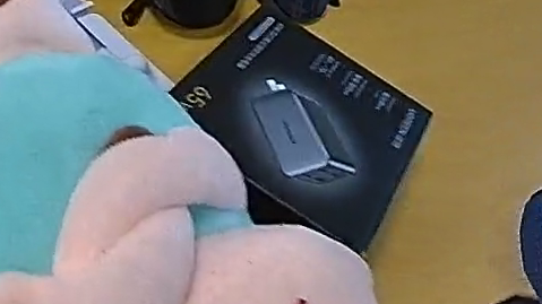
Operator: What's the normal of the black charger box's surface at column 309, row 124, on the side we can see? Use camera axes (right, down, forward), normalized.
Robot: [0.37, -0.59, -0.72]
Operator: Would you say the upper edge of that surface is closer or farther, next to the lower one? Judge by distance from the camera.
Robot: farther
